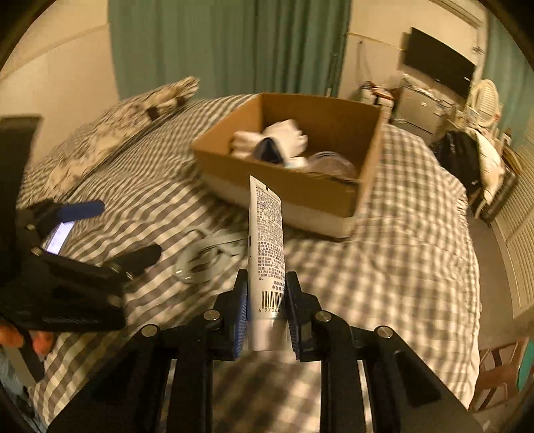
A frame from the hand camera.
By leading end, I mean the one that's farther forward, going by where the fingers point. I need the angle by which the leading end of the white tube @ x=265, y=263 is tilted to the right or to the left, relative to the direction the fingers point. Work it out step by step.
Ends: upper x=264, y=175; lower x=267, y=350
Axis, lower to upper (right, down, forward): (-0.02, -0.76, 0.65)
Fingers: (0.00, -0.22, 0.97)
Result: 2 degrees to the left
